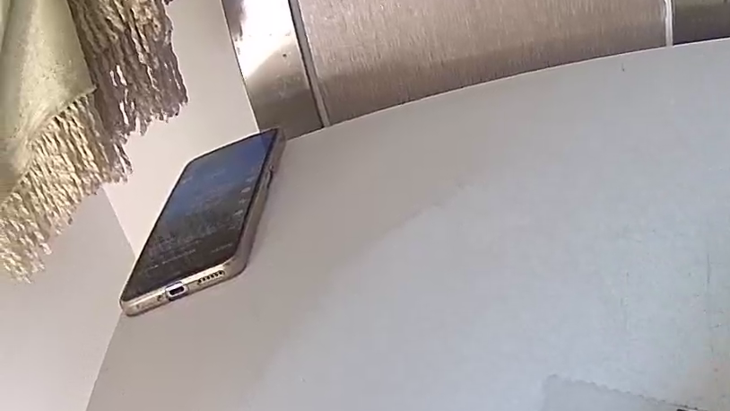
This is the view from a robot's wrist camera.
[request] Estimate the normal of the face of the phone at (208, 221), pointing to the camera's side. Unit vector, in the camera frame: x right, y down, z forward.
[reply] (-0.29, -0.84, -0.46)
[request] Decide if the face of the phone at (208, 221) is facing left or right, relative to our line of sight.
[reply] Left
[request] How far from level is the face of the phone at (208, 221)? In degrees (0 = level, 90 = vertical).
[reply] 1 degree
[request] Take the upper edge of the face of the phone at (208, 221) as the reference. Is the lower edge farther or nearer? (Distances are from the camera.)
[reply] Nearer
